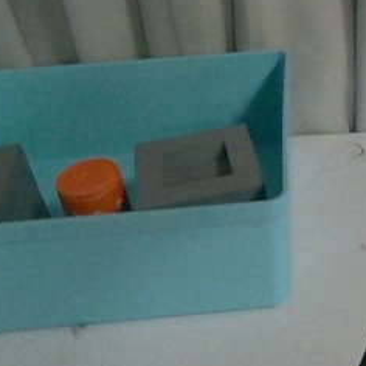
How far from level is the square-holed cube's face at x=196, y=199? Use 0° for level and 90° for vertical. 0°.
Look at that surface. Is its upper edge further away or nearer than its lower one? Further away.
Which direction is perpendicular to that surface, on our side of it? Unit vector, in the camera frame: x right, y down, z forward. (-0.17, -0.80, -0.58)
